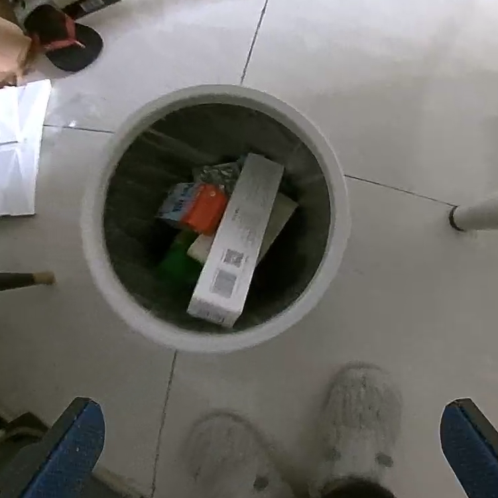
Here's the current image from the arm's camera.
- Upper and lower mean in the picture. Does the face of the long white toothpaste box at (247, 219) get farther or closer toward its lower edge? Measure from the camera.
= Closer
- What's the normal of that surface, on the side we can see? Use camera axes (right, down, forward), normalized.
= x=0.20, y=-0.53, z=-0.82
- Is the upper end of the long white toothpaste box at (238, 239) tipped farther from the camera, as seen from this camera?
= Yep
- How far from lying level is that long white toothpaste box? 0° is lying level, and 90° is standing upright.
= 33°
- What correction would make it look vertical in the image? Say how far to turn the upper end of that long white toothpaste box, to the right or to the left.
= Turn it left by 18°
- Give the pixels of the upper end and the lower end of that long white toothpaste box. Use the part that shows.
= (266, 157) and (211, 322)
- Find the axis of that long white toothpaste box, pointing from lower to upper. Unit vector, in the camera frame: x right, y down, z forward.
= x=0.24, y=-0.80, z=0.55
